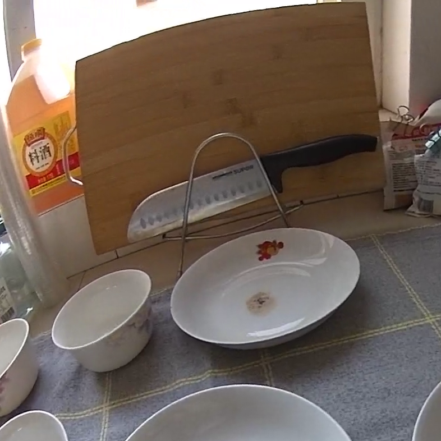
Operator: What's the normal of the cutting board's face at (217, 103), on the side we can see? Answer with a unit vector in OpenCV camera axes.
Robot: x=-0.07, y=0.03, z=-1.00
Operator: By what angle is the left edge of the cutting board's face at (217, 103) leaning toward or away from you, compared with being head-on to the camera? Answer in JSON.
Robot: {"direction": "away", "degrees": 5}
